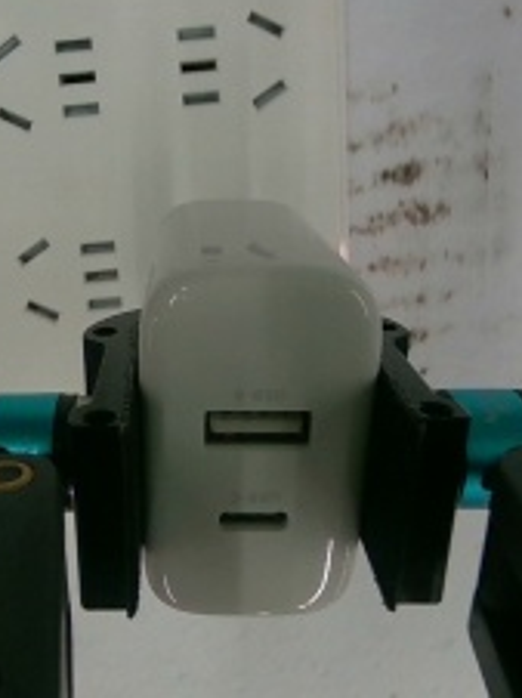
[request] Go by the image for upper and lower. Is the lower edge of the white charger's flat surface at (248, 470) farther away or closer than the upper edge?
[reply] Farther away
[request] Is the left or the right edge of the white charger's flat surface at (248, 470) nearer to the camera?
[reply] The left edge
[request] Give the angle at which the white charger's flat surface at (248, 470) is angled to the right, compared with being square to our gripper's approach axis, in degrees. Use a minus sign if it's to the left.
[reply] 1
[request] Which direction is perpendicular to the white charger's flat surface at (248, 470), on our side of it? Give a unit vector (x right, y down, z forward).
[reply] (0.16, 0.32, -0.93)
